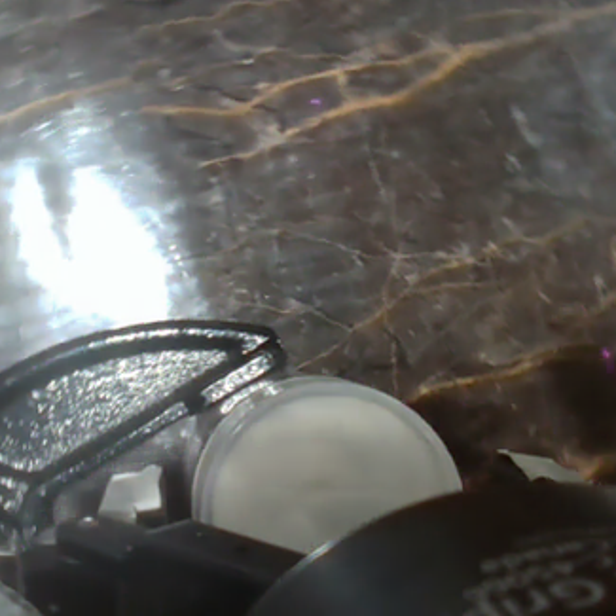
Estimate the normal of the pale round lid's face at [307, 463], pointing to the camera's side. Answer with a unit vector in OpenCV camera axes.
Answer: x=0.25, y=0.03, z=-0.97
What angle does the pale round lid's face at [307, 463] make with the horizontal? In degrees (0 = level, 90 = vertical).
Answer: 6 degrees
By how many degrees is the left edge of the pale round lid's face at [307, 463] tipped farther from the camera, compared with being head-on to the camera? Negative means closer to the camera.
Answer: -14
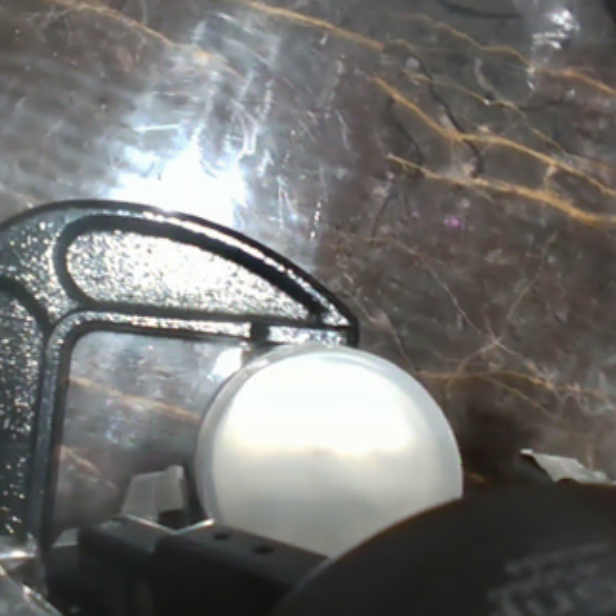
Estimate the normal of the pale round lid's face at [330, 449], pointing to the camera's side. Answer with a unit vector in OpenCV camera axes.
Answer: x=0.14, y=-0.09, z=-0.99
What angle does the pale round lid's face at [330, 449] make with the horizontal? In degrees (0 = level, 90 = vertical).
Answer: 3 degrees
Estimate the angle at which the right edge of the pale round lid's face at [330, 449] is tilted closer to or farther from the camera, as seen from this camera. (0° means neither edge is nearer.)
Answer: 10 degrees farther
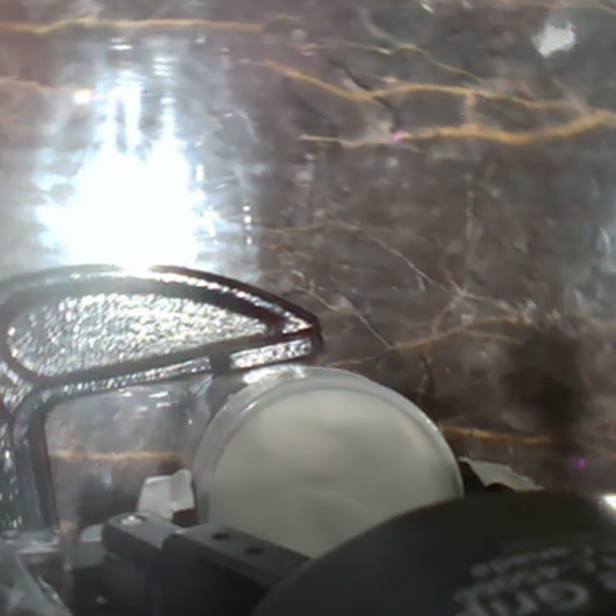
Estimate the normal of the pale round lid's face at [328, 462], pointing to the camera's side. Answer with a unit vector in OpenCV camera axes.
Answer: x=0.11, y=0.01, z=-0.99
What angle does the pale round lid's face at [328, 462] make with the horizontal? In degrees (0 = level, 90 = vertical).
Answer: 4 degrees
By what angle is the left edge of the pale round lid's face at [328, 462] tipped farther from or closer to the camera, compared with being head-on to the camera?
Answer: 8 degrees closer
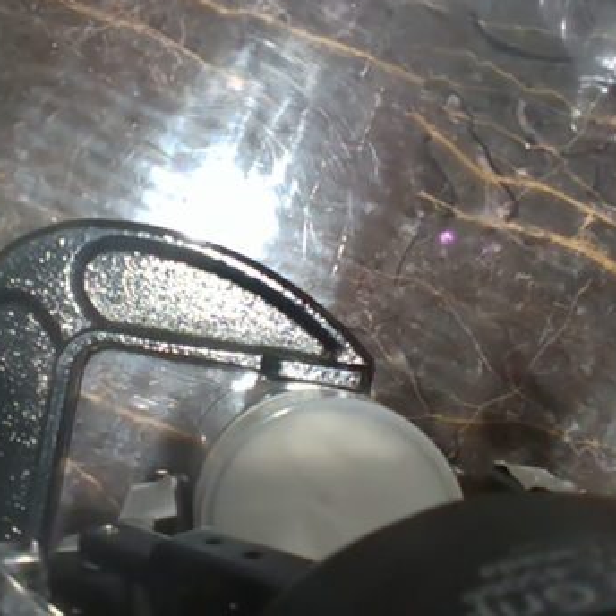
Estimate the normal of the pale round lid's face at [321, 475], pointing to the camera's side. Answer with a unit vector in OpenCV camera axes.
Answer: x=0.19, y=0.15, z=-0.97
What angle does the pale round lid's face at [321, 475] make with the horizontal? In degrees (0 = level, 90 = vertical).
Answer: 11 degrees
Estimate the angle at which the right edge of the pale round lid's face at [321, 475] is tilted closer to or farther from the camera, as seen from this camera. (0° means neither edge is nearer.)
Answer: 12 degrees farther
